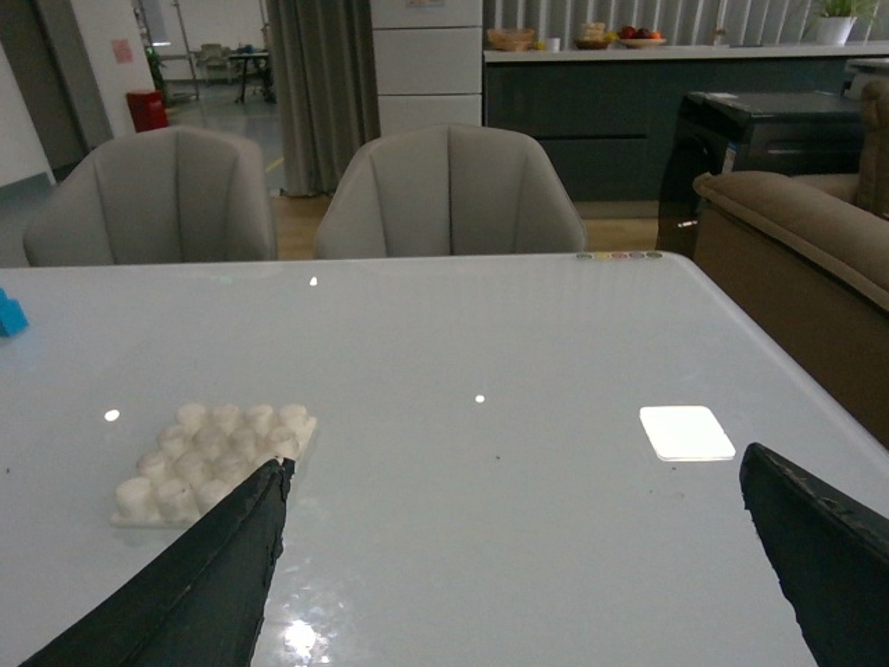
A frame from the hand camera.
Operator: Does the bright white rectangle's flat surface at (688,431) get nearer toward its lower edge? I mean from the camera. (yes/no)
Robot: yes
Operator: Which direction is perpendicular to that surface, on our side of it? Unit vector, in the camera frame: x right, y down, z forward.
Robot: (-0.01, -0.87, -0.50)
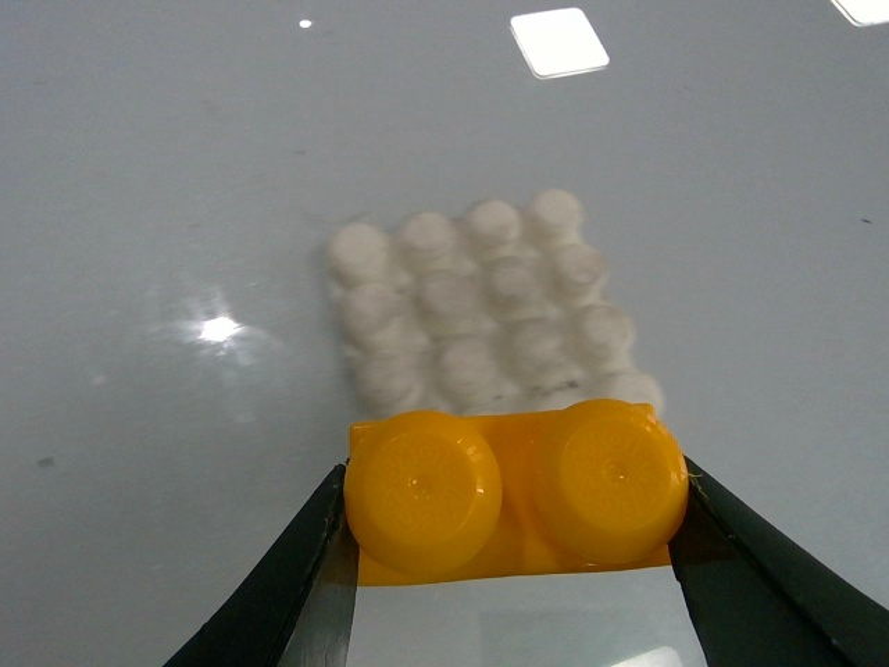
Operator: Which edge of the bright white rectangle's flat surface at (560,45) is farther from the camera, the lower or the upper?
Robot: upper
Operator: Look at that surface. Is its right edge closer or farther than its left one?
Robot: farther
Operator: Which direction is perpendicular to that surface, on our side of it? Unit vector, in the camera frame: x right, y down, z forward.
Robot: (0.08, -0.44, -0.90)
